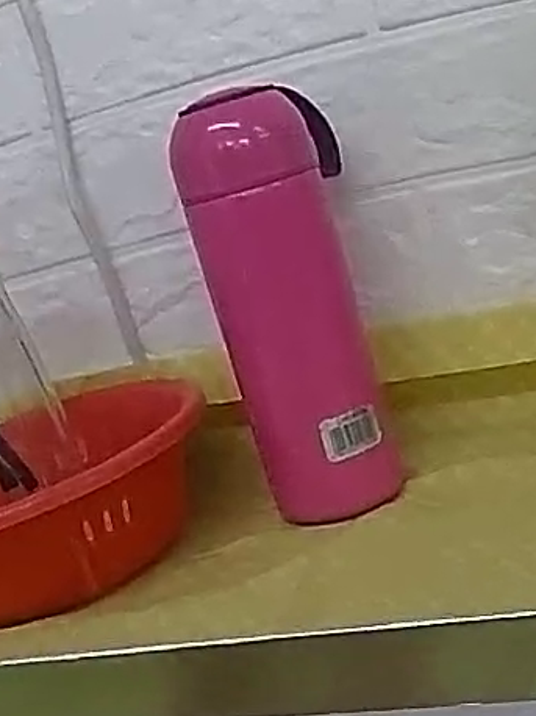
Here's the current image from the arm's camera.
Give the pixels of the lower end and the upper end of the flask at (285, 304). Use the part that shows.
(340, 522) and (232, 86)

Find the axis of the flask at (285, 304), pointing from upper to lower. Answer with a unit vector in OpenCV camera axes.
[0.25, 0.96, 0.16]

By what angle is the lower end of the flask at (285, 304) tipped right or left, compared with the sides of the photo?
Right by 14°

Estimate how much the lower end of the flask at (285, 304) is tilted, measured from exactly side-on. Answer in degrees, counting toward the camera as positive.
-7

